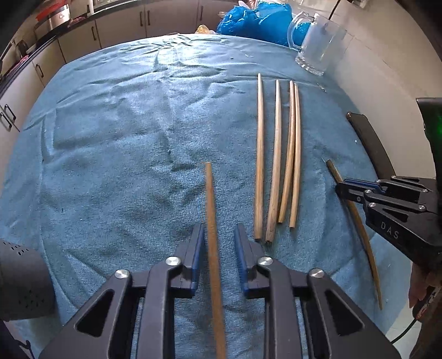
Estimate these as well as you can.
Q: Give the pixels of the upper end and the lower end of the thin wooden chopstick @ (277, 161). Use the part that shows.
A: (277, 79) and (267, 242)
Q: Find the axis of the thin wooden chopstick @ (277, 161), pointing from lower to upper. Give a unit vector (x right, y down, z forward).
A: [0.22, -0.88, 0.43]
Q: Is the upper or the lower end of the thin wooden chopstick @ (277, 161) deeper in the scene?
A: Upper
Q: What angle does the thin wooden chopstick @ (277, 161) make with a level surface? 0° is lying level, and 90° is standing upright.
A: 0°
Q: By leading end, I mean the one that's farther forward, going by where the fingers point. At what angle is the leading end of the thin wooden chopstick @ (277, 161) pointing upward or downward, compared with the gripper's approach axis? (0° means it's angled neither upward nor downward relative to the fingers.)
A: 51° up
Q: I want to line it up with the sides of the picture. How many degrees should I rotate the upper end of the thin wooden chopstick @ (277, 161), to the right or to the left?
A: Turn it 3° left
